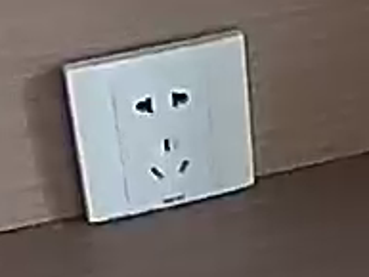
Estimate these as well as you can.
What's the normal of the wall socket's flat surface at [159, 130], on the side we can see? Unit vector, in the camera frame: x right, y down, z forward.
x=0.26, y=0.48, z=-0.84
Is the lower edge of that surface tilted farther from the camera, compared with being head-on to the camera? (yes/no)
Yes
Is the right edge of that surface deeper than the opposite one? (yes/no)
Yes
